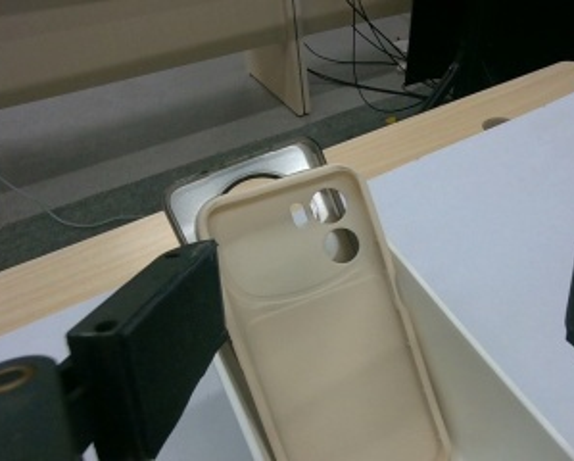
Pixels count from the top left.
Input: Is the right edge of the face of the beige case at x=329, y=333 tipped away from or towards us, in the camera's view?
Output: Away
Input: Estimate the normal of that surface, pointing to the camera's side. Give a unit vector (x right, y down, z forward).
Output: x=0.12, y=-0.09, z=-0.99
